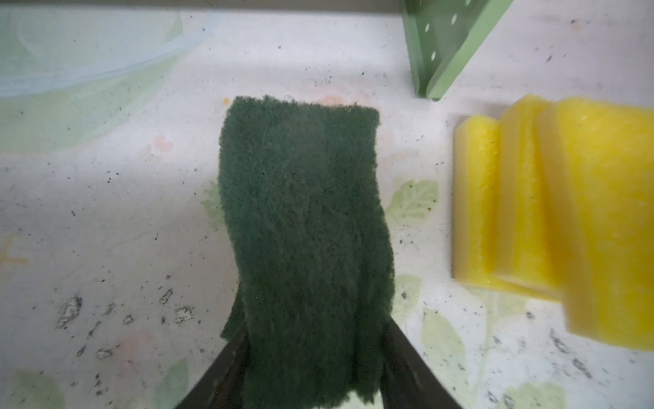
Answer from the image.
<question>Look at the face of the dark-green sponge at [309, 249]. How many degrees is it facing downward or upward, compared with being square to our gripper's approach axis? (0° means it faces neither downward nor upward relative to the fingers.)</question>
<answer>Upward by 41°</answer>
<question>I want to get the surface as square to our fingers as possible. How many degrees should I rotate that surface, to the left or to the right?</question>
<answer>Turn it to the left by 8°</answer>
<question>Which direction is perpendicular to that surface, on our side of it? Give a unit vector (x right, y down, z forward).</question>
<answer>x=0.15, y=-0.22, z=-0.96</answer>
